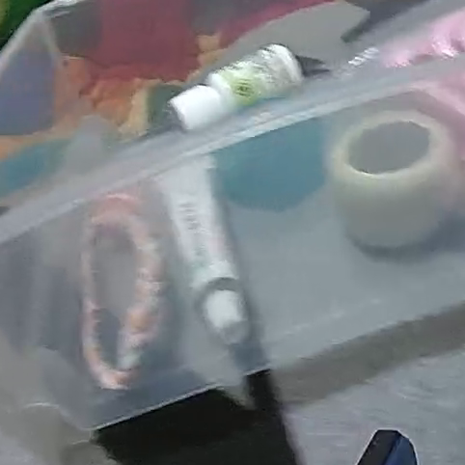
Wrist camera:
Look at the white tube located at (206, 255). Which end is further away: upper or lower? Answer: the lower end
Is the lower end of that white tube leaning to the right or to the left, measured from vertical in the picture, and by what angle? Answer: 16° to the right
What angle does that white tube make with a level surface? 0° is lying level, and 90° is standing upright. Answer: 80°
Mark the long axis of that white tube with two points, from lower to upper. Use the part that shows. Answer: (236, 344) and (183, 164)
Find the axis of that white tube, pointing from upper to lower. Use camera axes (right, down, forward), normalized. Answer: x=0.19, y=0.71, z=0.68
